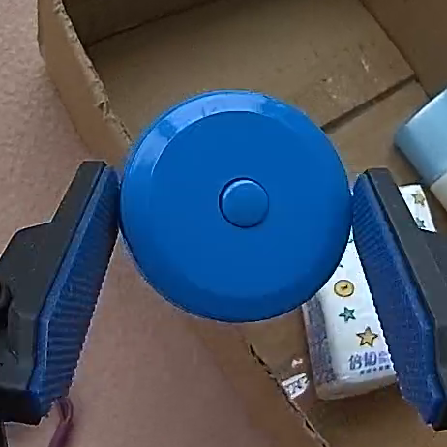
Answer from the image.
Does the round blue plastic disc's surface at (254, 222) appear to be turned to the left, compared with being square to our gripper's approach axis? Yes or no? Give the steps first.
Normal (right, down, forward): (0.17, 0.02, -0.98)
Fingers: (0.01, -0.57, 0.82)
Result: No.
